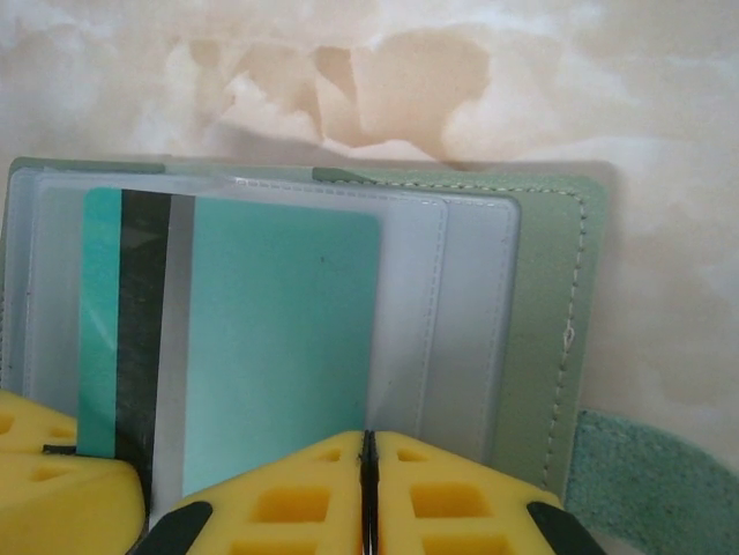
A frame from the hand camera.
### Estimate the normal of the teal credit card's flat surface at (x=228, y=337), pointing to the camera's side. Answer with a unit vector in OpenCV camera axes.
x=-0.14, y=0.01, z=-0.99

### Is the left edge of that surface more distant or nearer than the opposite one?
More distant

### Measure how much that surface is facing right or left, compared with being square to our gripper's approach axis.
9 degrees left

